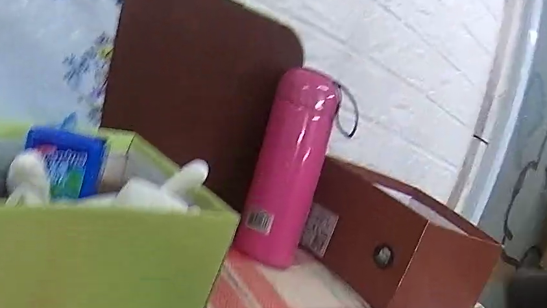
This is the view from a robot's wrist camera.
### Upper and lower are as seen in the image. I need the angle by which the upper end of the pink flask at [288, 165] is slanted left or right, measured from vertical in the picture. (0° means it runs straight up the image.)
Right by 15°.

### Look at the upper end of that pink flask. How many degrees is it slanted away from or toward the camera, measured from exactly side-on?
Away by 4°.

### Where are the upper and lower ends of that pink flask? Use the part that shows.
[311, 69] and [259, 261]

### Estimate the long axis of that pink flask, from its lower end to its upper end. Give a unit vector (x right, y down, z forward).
x=0.29, y=-0.96, z=0.08

